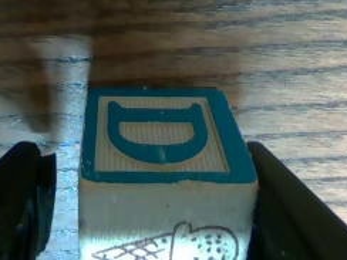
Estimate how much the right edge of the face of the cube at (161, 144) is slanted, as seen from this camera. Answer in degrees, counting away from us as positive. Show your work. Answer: Normal (right, down, forward): (0.05, -0.78, -0.62)
Result: 3
